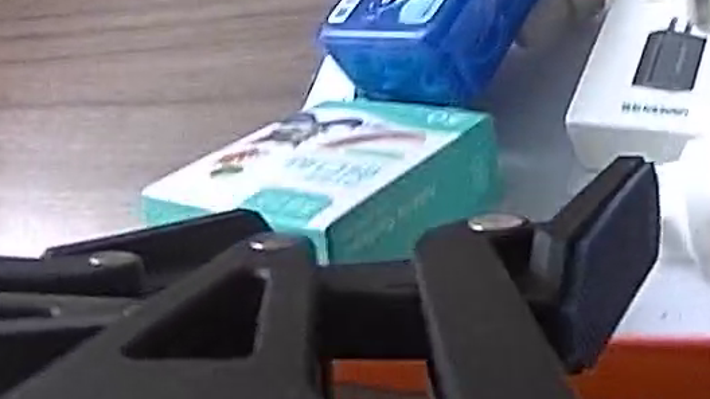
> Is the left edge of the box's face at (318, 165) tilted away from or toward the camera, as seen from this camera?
Away from the camera
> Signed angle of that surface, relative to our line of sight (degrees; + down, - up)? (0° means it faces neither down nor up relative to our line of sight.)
-71
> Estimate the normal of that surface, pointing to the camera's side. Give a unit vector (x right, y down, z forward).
(-0.13, -0.92, -0.36)
